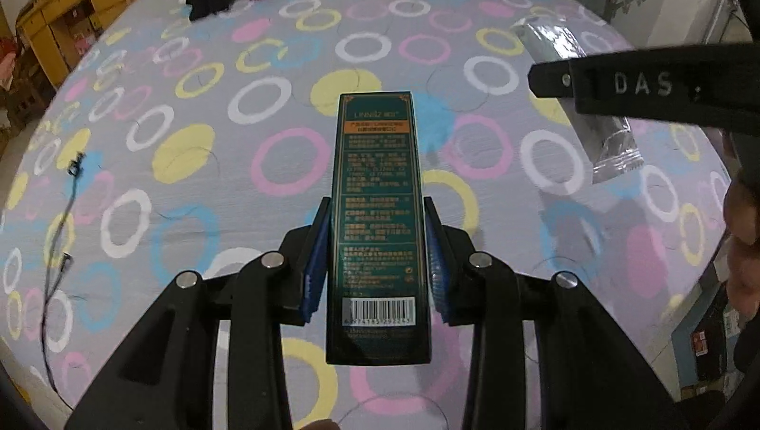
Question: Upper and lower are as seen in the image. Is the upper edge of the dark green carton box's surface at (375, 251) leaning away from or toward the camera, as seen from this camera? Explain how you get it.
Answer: Normal (right, down, forward): x=0.00, y=-0.33, z=-0.94
Result: away from the camera

